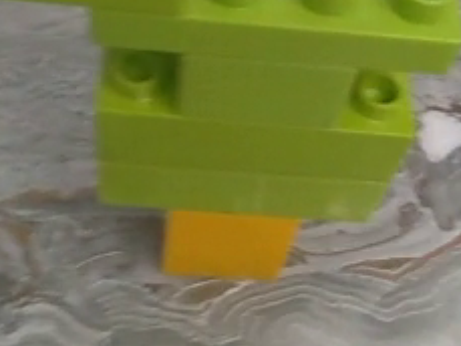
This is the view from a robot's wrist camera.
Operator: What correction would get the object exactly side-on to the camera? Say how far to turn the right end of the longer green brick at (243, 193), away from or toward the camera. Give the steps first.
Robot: Ends: right (388, 203); left (98, 184)
Axis, left to right (right, down, forward): (1.00, 0.07, 0.06)
Result: Turn it toward the camera by 5 degrees
